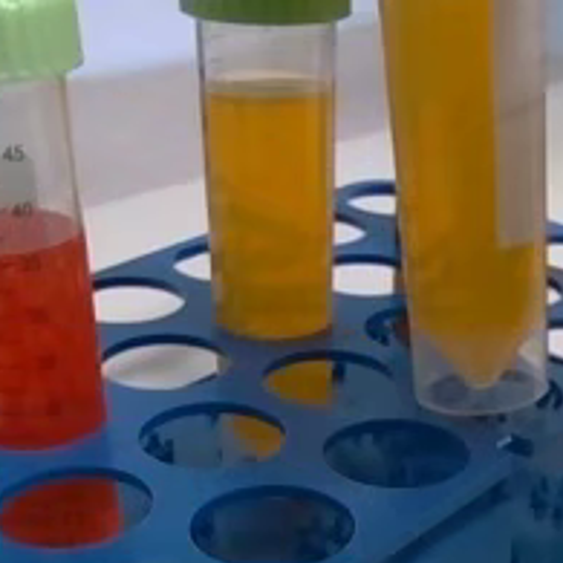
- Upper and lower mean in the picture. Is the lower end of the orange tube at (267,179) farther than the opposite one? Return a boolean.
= true
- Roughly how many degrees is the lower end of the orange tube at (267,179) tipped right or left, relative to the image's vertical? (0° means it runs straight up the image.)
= right by 3°
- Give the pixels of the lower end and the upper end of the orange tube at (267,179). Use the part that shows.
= (276,339) and (256,0)
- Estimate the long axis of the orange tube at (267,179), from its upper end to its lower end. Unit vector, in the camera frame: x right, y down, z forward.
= (0.04, 0.94, 0.33)
